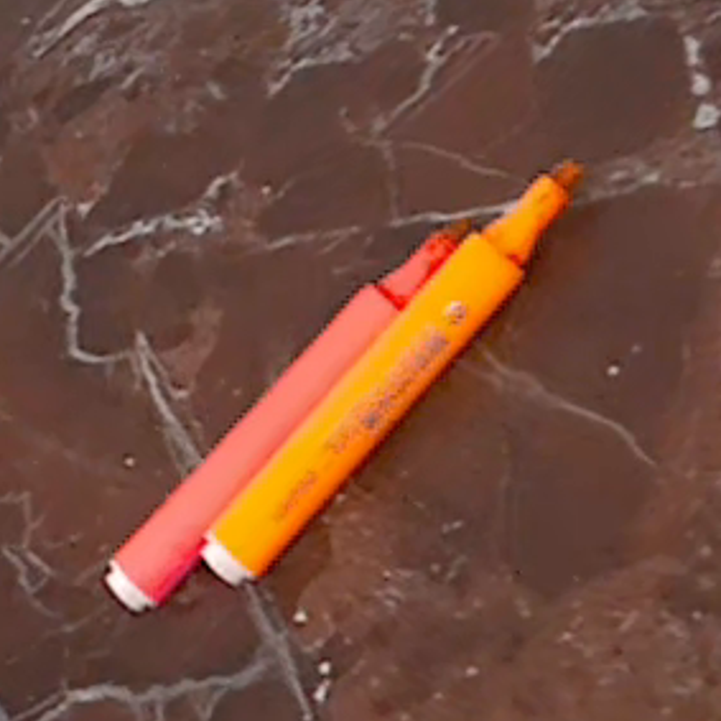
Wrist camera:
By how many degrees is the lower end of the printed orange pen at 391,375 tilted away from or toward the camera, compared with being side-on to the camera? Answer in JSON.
{"direction": "none", "degrees": 0}
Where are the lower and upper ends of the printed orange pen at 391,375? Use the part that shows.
216,573 and 576,166
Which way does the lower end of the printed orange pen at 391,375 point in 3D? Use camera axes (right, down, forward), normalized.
x=-0.66, y=0.75, z=0.01
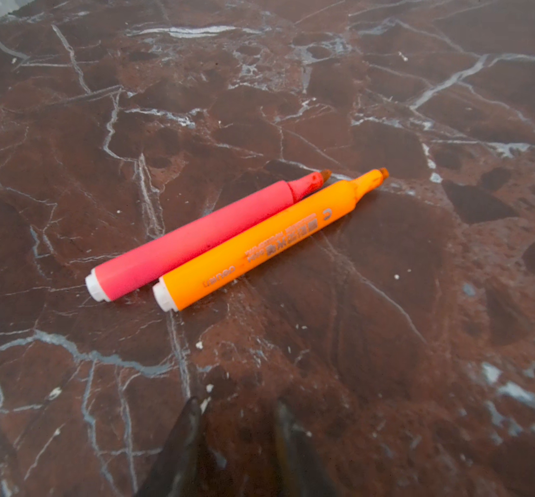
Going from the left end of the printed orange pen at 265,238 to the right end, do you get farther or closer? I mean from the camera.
Farther
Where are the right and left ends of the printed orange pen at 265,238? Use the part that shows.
387,170 and 156,300
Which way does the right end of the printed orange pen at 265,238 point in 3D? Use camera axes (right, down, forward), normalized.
x=0.84, y=-0.45, z=0.30
